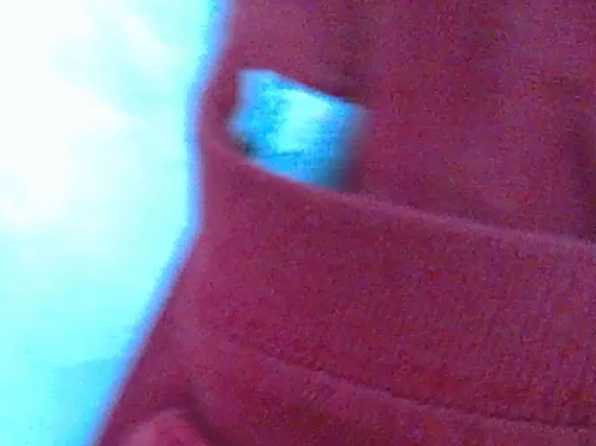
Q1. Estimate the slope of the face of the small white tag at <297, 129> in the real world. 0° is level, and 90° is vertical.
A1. 5 deg

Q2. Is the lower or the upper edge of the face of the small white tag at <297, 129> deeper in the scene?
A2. upper

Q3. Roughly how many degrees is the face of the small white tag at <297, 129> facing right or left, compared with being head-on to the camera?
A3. 13 deg right

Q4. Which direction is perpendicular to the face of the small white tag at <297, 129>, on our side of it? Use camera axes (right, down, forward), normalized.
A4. [0.19, -0.45, -0.87]

